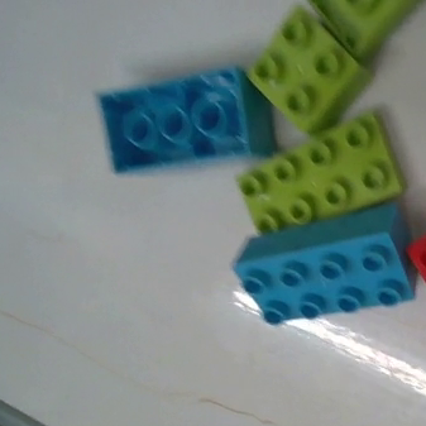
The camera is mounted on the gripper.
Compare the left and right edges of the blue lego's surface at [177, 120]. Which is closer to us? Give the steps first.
Normal (right, down, forward): [-0.54, 0.08, -0.84]
Result: Right
